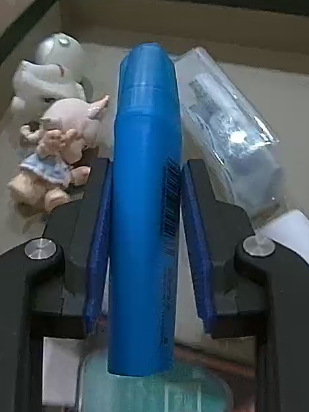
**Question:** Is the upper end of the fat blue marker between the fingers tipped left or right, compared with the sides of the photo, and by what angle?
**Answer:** 2 degrees right.

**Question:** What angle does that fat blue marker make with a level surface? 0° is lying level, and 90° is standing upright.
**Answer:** 14 degrees.

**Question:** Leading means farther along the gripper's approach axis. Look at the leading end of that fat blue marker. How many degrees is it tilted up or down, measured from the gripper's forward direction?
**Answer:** 43 degrees up.

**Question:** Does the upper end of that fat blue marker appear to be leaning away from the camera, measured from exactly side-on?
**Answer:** Yes.

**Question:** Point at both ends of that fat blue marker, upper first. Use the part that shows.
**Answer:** (150, 43) and (139, 376)

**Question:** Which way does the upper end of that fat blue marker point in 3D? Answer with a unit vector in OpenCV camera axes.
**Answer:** (0.02, -0.97, 0.22)

